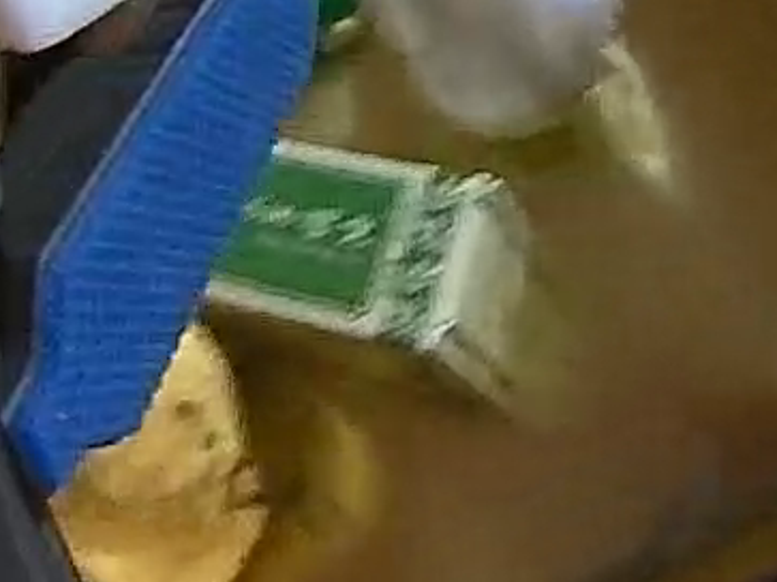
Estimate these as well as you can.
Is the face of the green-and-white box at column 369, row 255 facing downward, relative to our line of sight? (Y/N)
N
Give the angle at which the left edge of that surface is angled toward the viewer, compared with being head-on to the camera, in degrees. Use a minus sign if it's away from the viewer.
-22
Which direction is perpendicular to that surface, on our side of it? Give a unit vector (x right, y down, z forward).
[-0.35, -0.33, -0.88]
